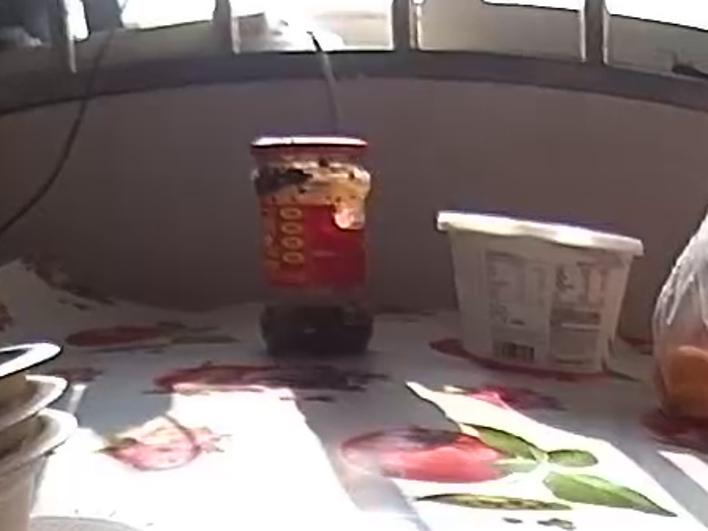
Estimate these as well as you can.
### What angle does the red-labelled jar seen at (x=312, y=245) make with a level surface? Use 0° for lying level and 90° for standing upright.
87 degrees.

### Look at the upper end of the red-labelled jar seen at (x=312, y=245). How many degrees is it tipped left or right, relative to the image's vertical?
0 degrees.

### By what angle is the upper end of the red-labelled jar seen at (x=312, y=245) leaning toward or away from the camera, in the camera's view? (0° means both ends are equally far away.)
6 degrees toward.

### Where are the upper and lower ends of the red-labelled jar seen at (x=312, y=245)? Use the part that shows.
(x=313, y=135) and (x=311, y=356)

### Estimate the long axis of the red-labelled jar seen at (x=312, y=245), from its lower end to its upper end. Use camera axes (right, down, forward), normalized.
x=0.04, y=-0.99, z=-0.12

